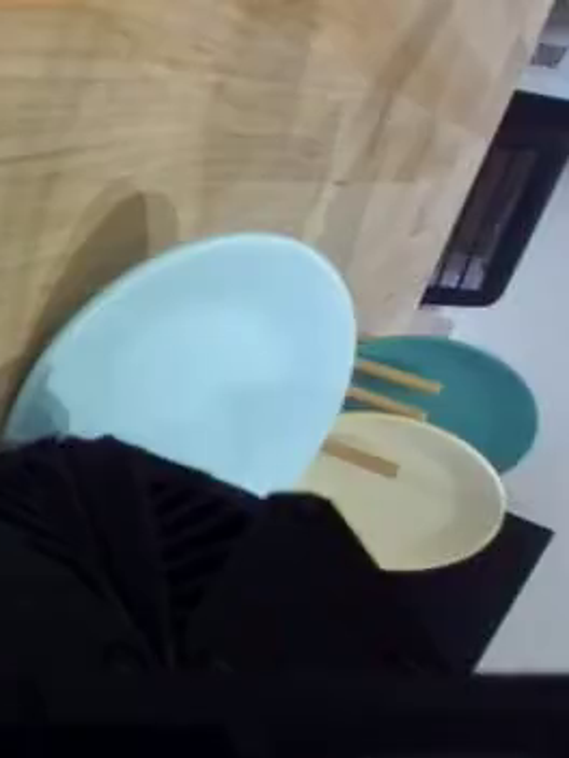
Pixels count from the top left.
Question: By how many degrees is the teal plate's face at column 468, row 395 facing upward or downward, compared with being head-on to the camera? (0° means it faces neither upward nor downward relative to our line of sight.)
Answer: 36 deg downward.

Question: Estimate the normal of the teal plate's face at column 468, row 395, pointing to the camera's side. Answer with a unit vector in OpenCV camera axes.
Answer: x=-0.18, y=0.57, z=-0.80

